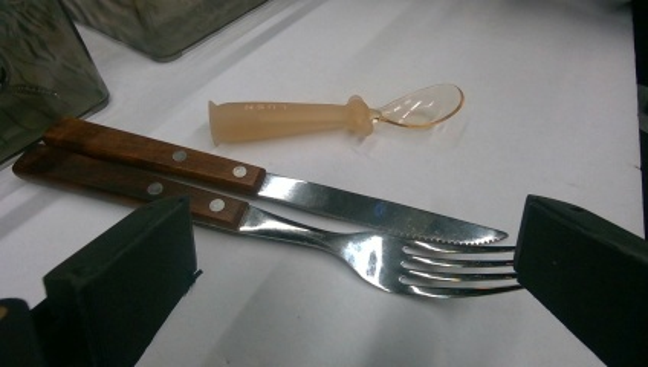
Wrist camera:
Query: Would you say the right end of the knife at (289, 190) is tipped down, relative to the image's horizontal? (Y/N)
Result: Y
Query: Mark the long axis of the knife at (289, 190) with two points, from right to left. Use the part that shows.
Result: (504, 245) and (46, 127)
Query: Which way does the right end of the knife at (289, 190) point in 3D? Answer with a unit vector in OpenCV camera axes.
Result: x=0.97, y=0.25, z=0.00
